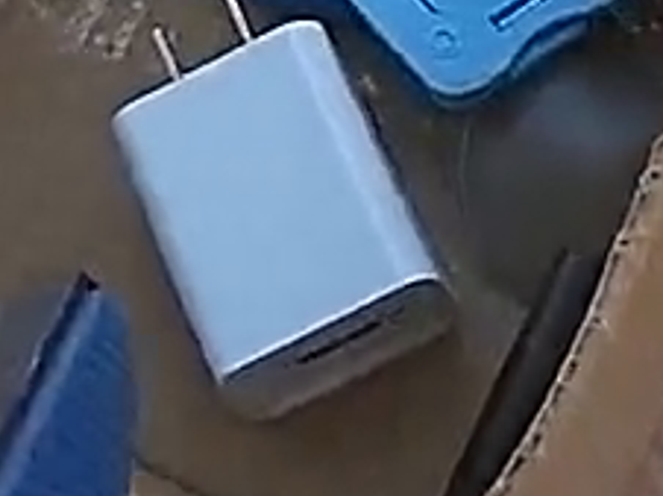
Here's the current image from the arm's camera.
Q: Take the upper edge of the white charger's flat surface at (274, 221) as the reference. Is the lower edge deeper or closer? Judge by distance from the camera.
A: closer
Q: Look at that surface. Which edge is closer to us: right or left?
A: right
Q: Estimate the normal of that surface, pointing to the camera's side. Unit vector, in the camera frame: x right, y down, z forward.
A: [-0.26, -0.37, -0.89]
